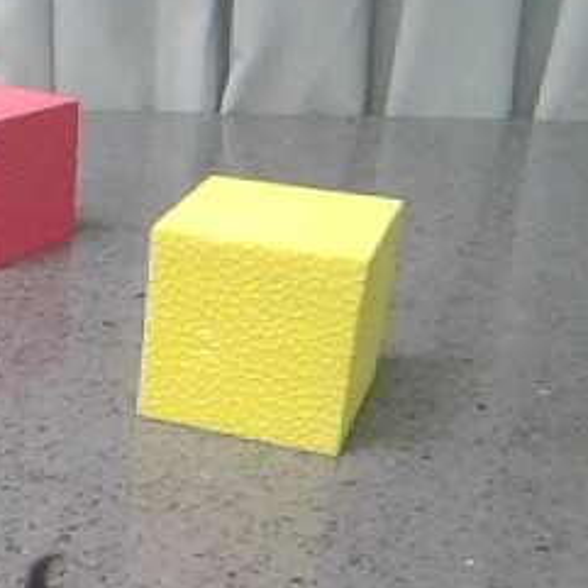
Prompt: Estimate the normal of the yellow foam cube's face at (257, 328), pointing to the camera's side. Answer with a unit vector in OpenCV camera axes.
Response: x=-0.21, y=0.30, z=-0.93

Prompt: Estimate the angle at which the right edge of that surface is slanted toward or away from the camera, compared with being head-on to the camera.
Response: 15° toward the camera

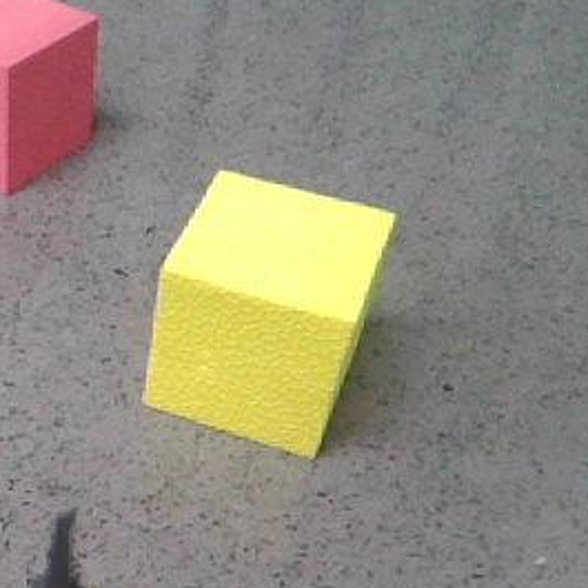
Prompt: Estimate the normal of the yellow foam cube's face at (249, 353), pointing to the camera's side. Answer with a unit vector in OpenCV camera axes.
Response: x=-0.24, y=0.56, z=-0.79

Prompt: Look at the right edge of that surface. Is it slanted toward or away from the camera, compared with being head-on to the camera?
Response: toward the camera

